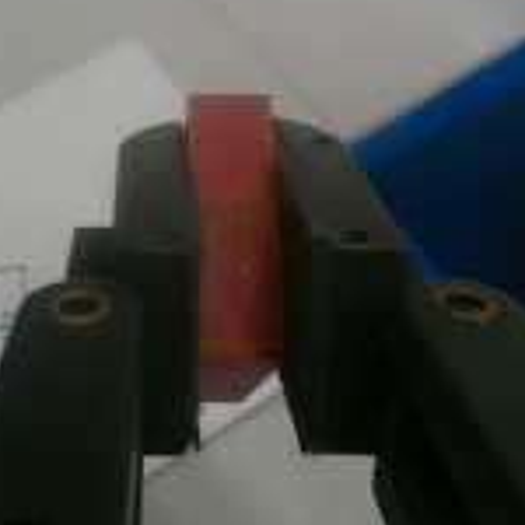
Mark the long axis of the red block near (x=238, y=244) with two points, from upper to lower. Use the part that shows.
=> (x=232, y=95) and (x=243, y=401)
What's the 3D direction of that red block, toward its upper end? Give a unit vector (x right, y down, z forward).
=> [-0.04, -0.92, 0.38]
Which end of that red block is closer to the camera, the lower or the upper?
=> the lower end
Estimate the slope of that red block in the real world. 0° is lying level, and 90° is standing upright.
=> 1°
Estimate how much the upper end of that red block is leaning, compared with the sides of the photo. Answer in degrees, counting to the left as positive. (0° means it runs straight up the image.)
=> 2
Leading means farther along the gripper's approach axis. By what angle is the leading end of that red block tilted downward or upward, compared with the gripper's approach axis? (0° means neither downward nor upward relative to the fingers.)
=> 41° upward
